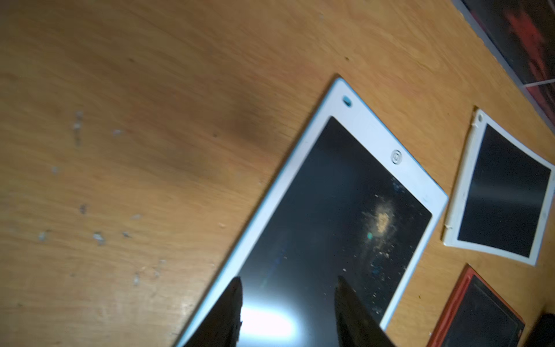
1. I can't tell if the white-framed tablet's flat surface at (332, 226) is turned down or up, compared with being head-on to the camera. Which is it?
down
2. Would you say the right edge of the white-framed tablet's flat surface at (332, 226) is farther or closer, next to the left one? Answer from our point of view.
farther
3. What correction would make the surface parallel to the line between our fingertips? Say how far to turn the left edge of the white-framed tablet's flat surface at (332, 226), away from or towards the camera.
turn it away from the camera by 21°
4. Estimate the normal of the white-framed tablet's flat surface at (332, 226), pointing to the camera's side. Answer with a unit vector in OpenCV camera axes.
(0.33, 0.08, -0.94)
